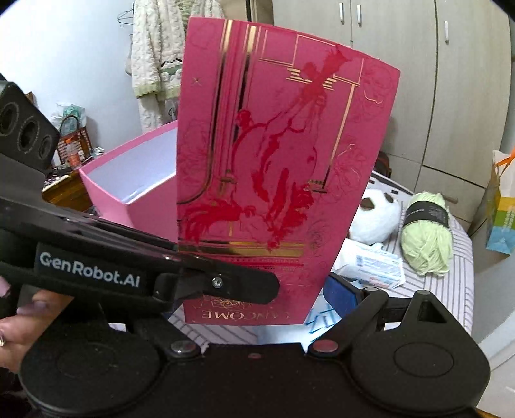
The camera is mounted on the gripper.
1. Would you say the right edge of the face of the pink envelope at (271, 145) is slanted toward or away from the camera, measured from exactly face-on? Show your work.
Normal (right, down, forward): (0.10, 0.50, -0.86)
Result: Away from the camera.
